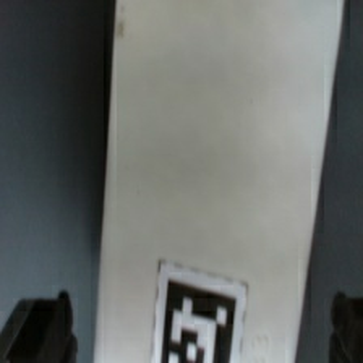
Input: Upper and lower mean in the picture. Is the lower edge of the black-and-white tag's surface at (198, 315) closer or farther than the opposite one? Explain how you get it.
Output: Normal (right, down, forward): [-0.01, 0.10, -0.99]
Result: farther
